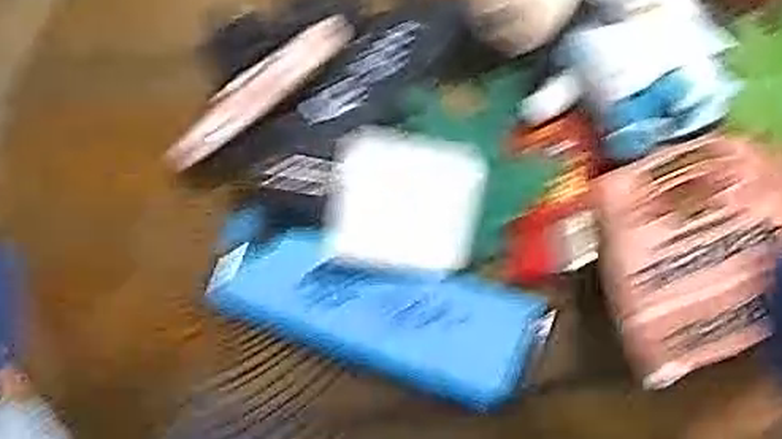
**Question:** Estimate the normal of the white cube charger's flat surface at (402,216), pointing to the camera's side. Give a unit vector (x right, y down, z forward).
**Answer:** [0.06, 0.22, -0.97]

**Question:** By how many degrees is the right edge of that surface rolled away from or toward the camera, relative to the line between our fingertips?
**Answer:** 3 deg away.

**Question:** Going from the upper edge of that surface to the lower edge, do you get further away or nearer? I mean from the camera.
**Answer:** Further away.

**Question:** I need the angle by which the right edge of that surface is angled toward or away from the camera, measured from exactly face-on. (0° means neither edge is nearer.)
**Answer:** 4 deg away.

